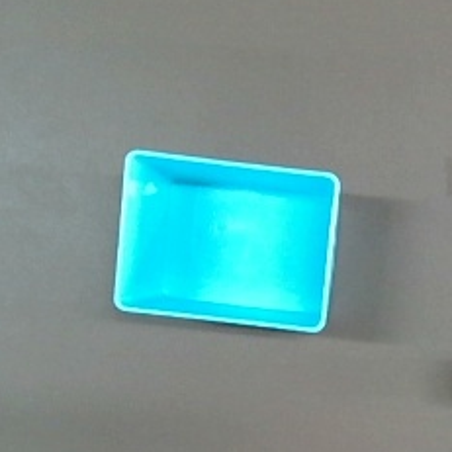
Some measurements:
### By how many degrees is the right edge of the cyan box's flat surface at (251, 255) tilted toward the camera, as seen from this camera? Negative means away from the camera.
13

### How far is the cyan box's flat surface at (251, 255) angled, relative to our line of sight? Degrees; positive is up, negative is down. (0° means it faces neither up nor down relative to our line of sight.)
3

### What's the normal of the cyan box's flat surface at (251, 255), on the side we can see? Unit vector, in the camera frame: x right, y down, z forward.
(-0.25, -0.08, -0.97)

